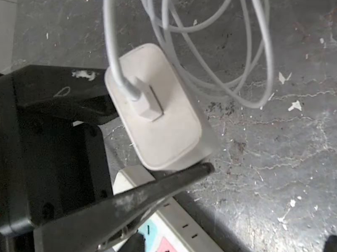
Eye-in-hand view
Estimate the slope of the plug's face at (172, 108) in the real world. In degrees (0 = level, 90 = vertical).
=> 31 degrees.
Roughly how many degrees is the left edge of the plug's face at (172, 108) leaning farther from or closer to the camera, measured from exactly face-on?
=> 18 degrees farther.
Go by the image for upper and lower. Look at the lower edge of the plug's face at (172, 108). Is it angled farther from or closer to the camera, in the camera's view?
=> Closer.
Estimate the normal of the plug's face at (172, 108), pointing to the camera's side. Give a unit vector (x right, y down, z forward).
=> x=-0.31, y=-0.11, z=-0.94
